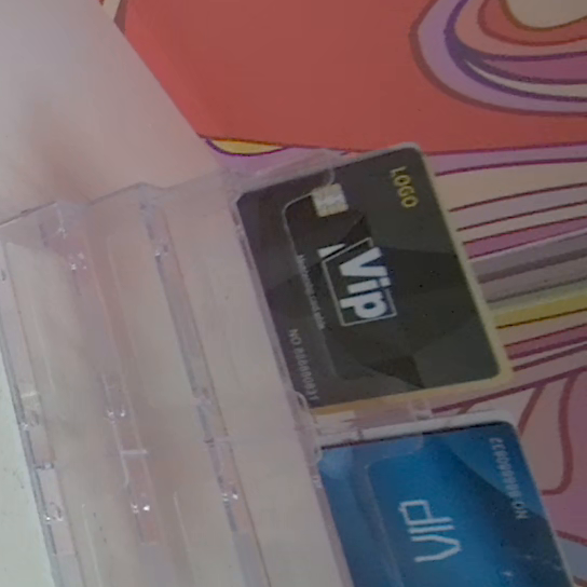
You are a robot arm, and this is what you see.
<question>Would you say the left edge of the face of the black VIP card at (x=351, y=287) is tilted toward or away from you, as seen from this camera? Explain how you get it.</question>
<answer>Normal (right, down, forward): (0.17, -0.35, -0.92)
Result: toward me</answer>
